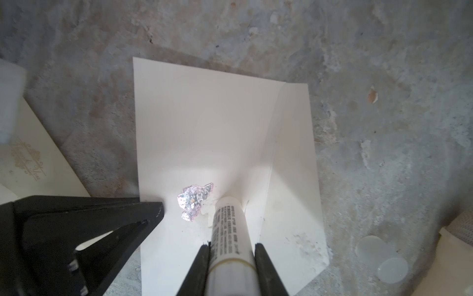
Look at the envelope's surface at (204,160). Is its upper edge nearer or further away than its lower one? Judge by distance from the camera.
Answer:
nearer
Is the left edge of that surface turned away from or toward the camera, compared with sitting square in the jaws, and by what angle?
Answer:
2° away
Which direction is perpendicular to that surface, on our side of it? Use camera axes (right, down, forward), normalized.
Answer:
(0.02, 0.16, -0.99)
